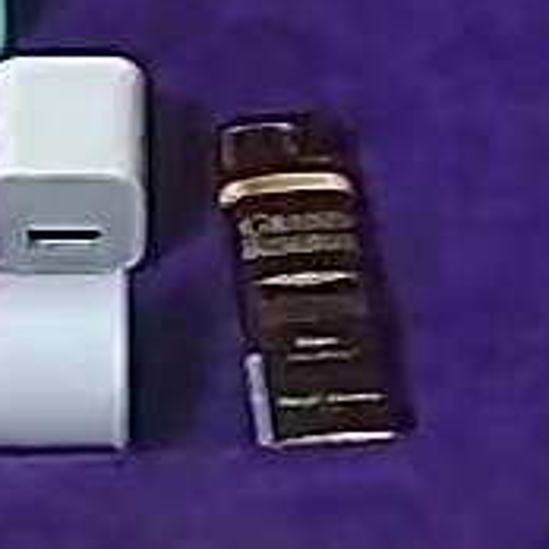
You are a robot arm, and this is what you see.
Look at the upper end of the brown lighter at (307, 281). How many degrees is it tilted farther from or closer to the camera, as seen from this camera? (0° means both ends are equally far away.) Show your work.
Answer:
Ends: upper (270, 112); lower (343, 450)
Axis, lower to upper (right, down, forward): x=-0.16, y=-0.79, z=0.59
Result: 36° farther
